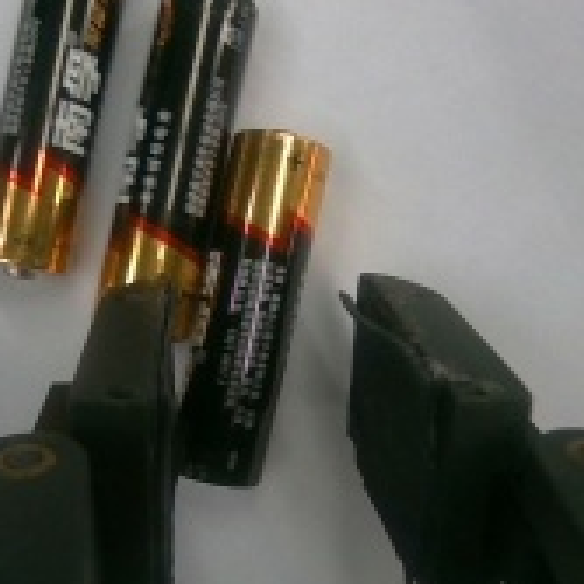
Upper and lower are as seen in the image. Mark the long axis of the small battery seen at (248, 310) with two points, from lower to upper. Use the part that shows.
(215, 483) and (282, 131)

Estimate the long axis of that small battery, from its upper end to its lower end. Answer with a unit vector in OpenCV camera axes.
(-0.19, 0.98, -0.02)

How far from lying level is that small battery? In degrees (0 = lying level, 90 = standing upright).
1°.

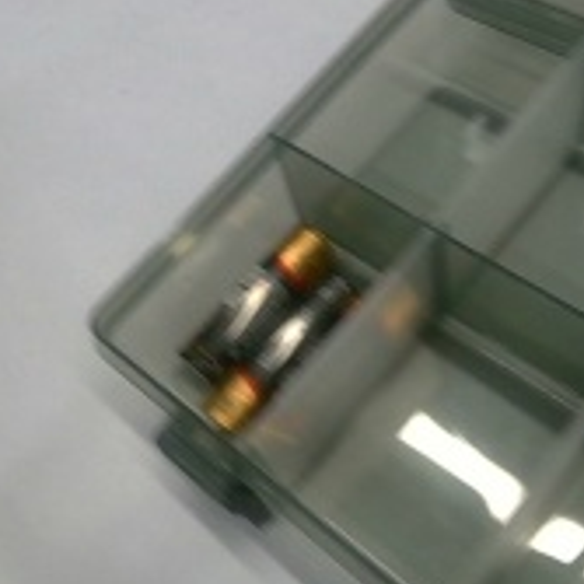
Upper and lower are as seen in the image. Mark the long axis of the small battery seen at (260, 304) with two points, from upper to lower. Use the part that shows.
(324, 237) and (196, 370)

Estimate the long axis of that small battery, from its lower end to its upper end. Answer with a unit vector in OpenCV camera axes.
(0.68, -0.71, 0.17)

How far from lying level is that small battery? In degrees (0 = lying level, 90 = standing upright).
3°.

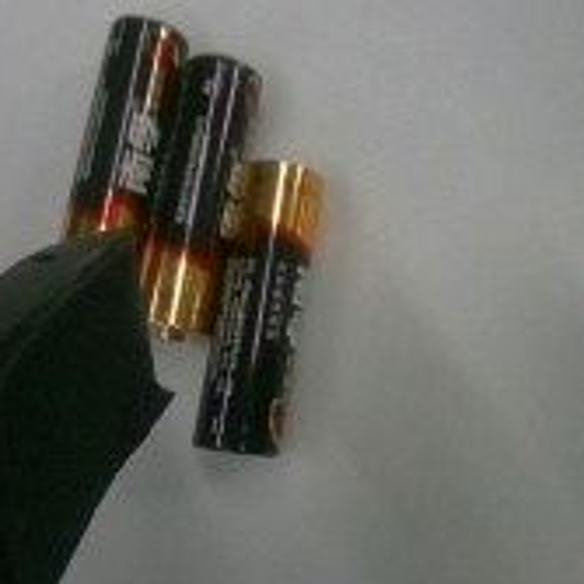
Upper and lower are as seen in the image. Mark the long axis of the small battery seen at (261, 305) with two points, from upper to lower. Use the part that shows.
(292, 163) and (230, 452)

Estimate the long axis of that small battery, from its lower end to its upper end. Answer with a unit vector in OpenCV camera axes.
(0.20, -0.97, 0.14)

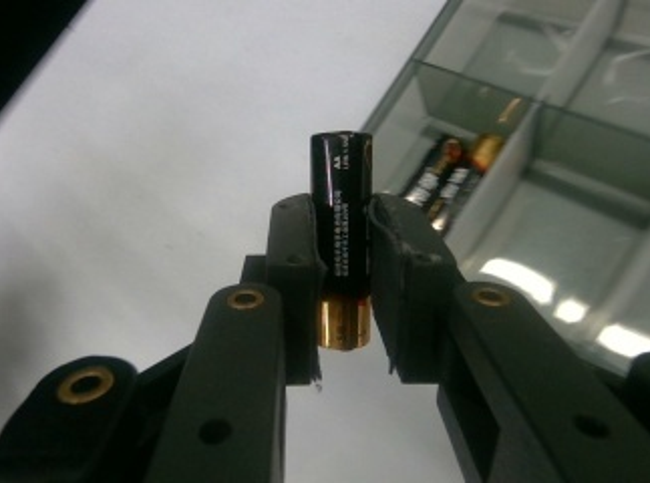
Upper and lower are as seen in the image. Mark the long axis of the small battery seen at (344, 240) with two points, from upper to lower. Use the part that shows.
(341, 131) and (347, 349)

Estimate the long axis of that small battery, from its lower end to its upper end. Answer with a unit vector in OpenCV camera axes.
(-0.04, -0.97, -0.25)

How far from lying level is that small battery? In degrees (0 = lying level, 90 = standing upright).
32°.

